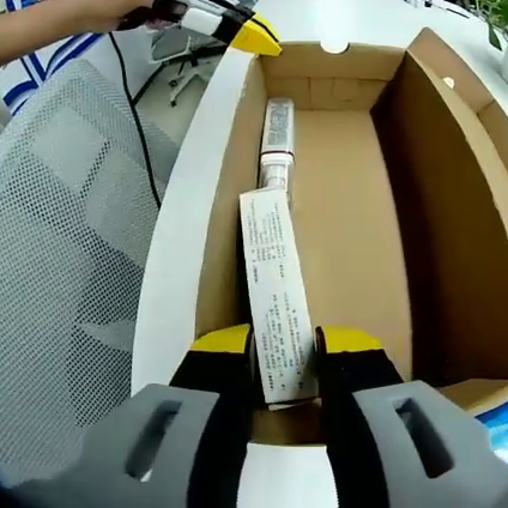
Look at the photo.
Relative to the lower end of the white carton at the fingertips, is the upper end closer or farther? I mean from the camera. farther
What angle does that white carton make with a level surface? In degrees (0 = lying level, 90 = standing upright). 3 degrees
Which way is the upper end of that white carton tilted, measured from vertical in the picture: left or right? left
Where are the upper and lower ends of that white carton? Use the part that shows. [262, 189] and [294, 401]
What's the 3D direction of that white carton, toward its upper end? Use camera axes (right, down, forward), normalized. (-0.09, -0.90, 0.42)
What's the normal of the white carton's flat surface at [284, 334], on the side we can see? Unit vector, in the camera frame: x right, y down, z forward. (-0.16, -0.43, -0.89)
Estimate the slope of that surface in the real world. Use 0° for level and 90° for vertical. 5 degrees
